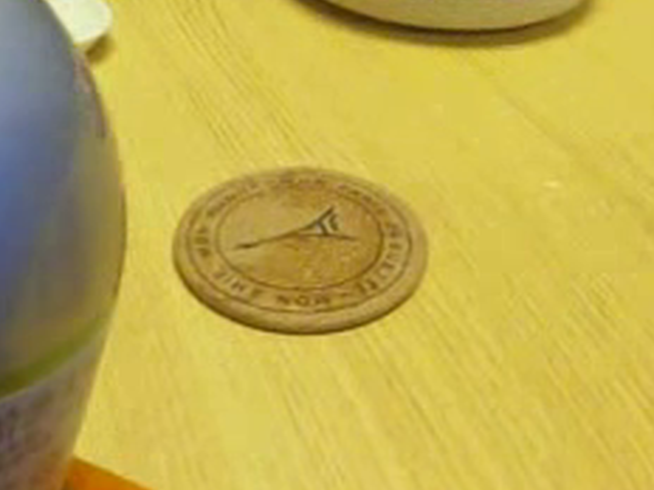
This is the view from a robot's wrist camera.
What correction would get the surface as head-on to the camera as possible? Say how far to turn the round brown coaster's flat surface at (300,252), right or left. turn it 5 deg left
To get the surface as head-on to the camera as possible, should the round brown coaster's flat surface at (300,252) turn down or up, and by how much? turn it 49 deg down
